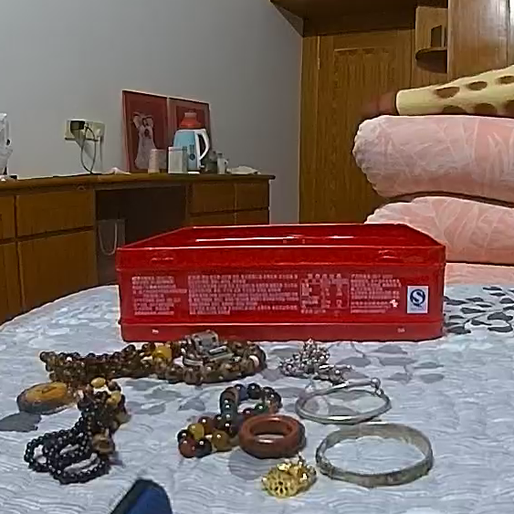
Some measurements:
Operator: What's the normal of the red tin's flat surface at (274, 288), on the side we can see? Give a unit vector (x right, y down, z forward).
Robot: x=-0.12, y=0.11, z=-0.99
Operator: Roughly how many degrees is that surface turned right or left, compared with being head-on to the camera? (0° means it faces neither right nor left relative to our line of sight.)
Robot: Left by 5°
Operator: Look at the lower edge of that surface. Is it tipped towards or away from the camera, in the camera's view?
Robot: Away
